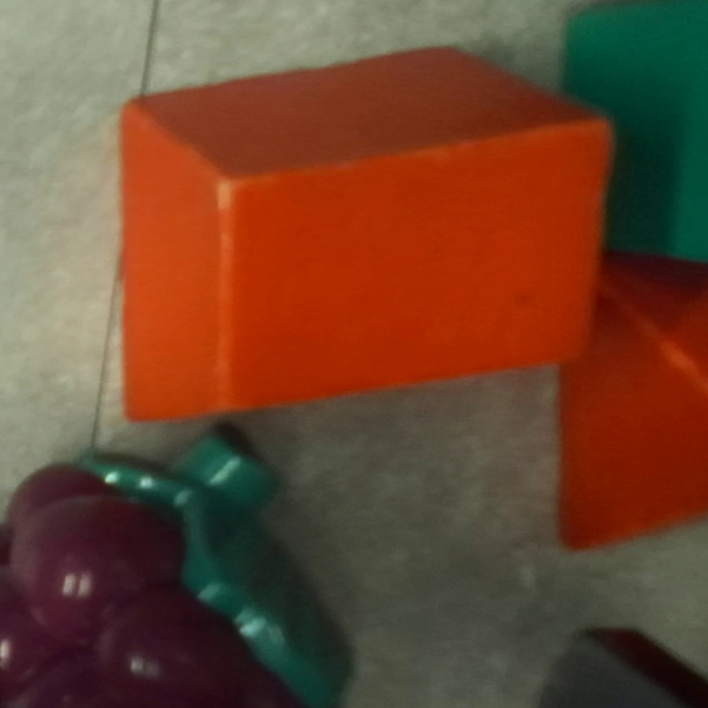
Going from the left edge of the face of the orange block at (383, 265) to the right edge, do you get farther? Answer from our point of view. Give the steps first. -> Normal (right, down, forward): x=0.46, y=0.20, z=-0.86
Result: yes
